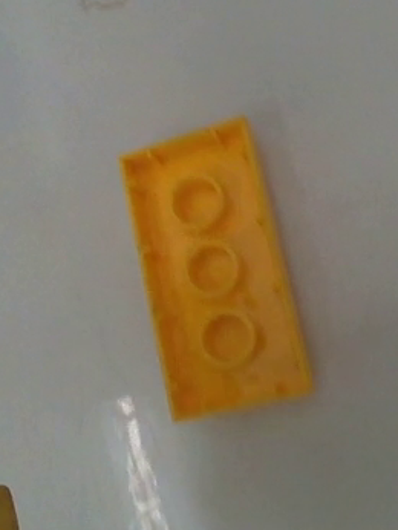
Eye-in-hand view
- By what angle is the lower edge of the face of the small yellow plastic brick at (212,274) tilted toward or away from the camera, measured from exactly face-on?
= Toward by 8°.
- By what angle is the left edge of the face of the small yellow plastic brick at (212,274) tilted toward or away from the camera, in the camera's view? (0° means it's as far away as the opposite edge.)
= Away by 12°.
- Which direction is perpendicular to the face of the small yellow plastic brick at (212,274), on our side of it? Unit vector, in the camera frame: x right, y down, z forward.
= [-0.22, -0.15, -0.96]
